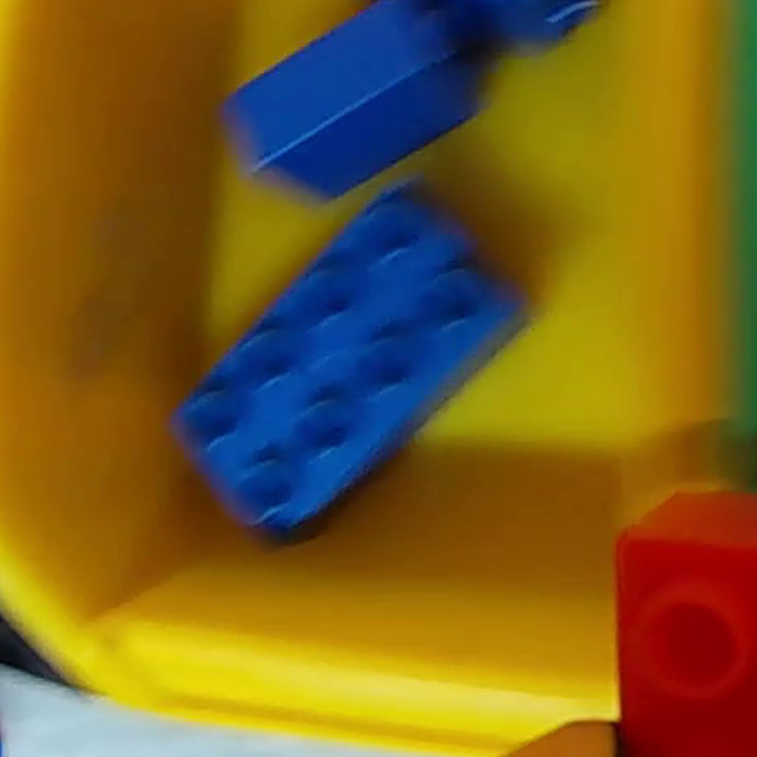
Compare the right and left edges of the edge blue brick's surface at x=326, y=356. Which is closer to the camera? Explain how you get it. Normal (right, down, forward): (-0.32, -0.03, -0.95)
Result: the right edge
